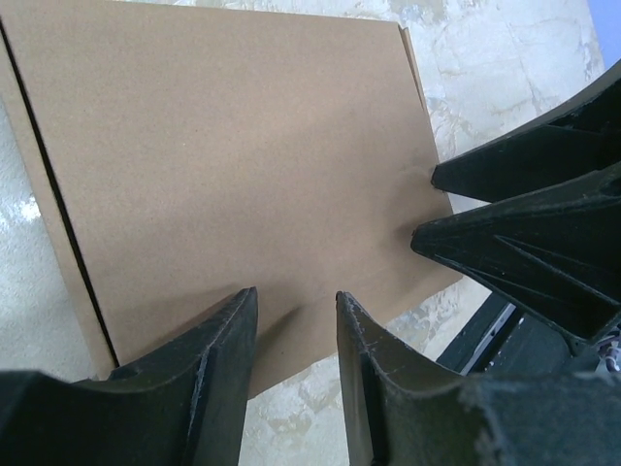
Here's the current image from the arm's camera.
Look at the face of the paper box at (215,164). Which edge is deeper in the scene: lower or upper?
the upper edge

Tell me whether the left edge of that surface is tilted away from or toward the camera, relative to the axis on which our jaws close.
toward the camera

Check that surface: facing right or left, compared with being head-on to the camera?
right

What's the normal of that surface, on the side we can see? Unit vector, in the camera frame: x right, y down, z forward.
(0.56, -0.09, -0.82)

